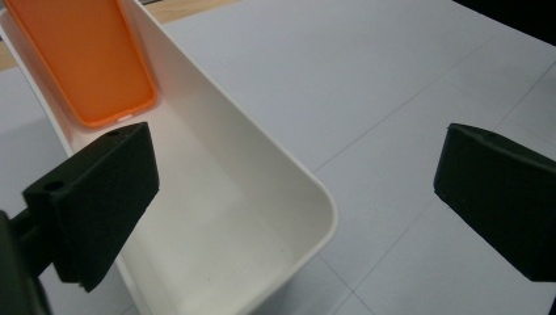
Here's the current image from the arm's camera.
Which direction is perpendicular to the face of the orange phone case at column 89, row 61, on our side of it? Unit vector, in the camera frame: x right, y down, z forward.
[0.58, 0.37, -0.72]
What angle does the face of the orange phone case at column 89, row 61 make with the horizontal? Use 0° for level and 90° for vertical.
65 deg.
